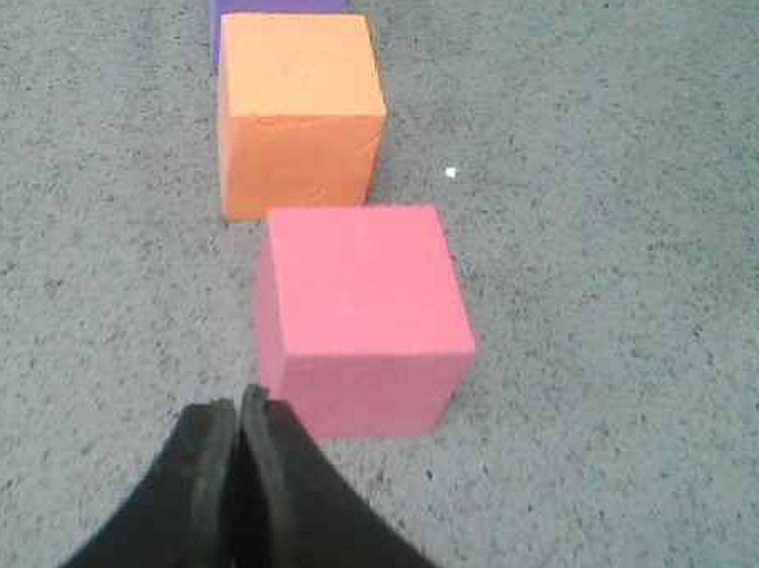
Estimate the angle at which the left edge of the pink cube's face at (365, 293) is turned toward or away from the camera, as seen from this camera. Toward by 12 degrees.
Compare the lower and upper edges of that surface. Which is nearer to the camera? Lower.
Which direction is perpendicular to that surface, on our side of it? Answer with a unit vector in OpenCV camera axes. (0.18, -0.58, -0.79)
